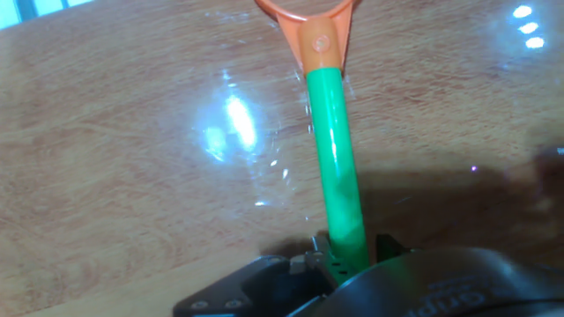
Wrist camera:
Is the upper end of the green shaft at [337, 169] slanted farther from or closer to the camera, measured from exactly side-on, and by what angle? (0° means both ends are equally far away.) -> 4 deg farther.
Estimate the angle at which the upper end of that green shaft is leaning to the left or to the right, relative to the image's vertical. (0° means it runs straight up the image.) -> 9 deg left.
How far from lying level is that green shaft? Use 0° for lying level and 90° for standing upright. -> 7 deg.
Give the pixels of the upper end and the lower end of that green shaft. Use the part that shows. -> [321, 68] and [354, 272]
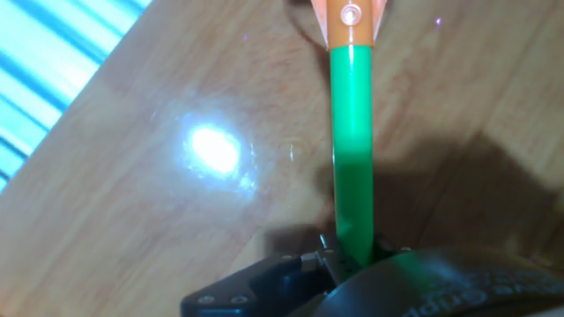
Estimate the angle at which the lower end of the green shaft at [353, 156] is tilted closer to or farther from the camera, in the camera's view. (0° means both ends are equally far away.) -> 1 deg farther.
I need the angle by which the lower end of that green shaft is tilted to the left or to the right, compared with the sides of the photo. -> 2 deg right.
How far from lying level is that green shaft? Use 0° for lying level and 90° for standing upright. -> 2 deg.
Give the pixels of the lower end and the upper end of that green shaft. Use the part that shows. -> [358, 266] and [349, 46]
